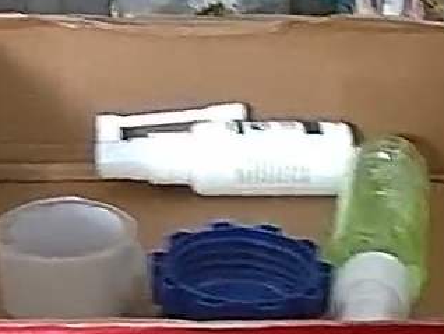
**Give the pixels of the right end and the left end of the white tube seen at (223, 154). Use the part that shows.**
(354, 164) and (92, 146)

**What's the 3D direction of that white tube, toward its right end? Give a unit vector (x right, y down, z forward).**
(1.00, 0.07, -0.07)

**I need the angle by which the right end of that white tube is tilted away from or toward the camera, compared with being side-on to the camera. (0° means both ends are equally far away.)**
Toward the camera by 4 degrees.

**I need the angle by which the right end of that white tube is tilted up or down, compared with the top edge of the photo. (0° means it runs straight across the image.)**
Down by 4 degrees.

